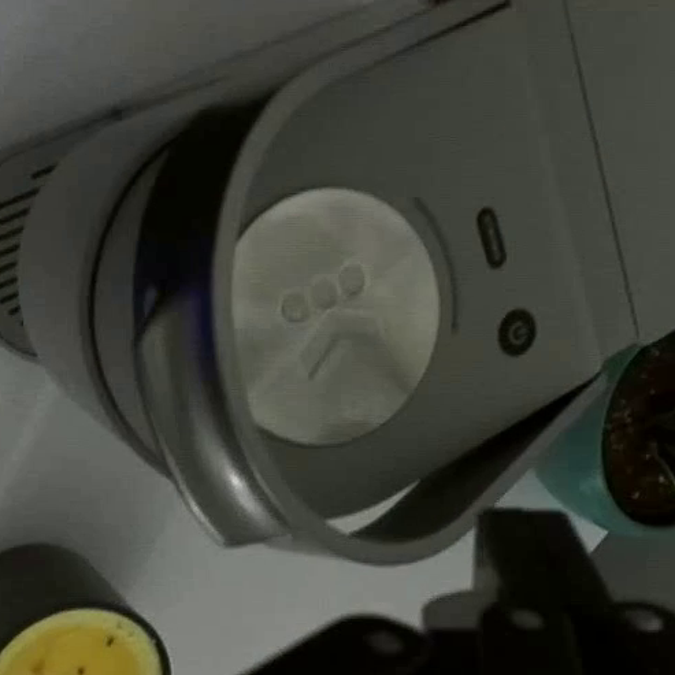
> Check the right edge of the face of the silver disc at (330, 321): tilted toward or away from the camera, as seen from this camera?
away
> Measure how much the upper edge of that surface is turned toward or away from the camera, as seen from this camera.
toward by 11 deg
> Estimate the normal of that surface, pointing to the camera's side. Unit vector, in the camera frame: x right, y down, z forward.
x=0.39, y=0.20, z=-0.90
